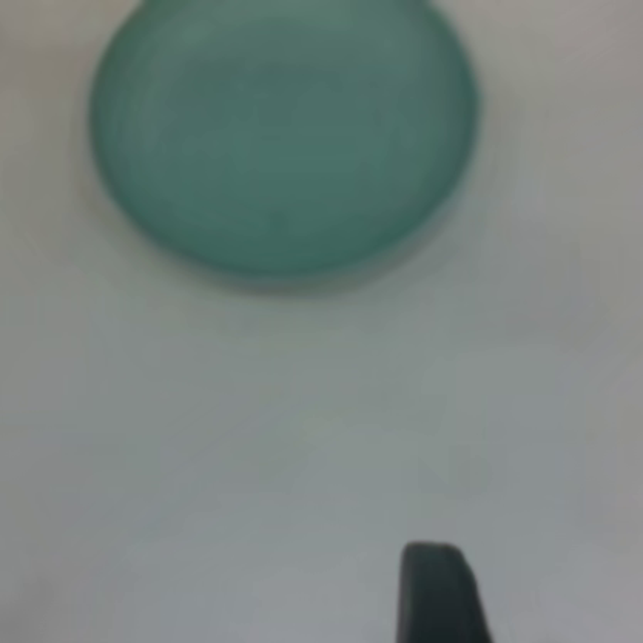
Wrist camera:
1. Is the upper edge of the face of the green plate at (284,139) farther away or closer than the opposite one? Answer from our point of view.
farther away
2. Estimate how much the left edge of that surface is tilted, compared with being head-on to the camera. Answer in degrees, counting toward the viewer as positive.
-3
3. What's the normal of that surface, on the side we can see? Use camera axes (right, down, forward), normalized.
x=-0.01, y=-0.37, z=-0.93
